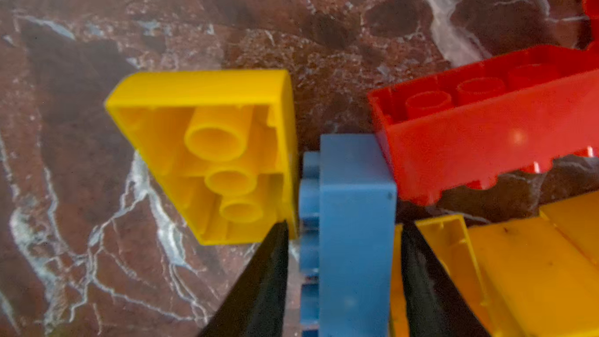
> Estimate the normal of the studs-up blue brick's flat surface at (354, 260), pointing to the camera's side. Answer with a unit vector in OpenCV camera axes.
(-0.09, 0.45, -0.89)
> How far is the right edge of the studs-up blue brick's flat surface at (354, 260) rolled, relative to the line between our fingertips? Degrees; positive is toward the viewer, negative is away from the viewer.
-2
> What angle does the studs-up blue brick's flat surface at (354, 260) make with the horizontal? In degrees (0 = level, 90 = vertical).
3°
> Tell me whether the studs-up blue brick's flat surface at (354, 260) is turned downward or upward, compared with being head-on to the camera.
down
